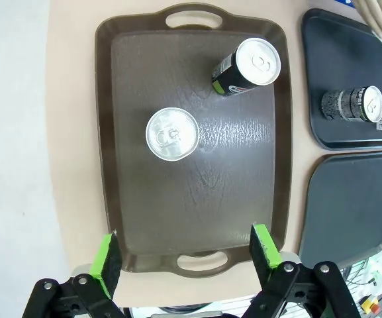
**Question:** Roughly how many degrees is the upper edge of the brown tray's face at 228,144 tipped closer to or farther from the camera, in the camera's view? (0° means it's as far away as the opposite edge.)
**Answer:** 6° closer

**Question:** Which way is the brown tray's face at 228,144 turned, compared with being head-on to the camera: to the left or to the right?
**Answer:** right

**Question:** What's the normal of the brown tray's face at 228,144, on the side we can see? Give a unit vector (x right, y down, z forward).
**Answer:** (0.15, 0.16, -0.98)

